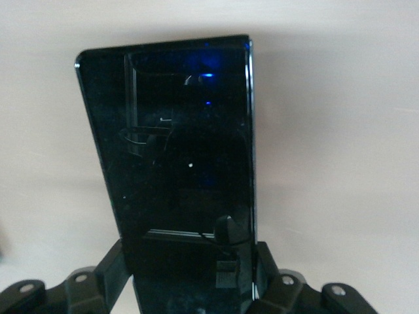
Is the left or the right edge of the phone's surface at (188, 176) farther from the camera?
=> left
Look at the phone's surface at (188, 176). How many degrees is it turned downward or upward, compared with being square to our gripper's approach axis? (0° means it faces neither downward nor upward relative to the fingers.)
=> 16° down
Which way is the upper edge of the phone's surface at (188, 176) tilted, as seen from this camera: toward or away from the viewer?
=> toward
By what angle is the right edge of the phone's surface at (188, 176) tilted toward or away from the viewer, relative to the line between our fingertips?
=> 5° toward
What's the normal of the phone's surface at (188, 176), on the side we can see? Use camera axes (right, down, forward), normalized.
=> x=-0.08, y=0.37, z=-0.92
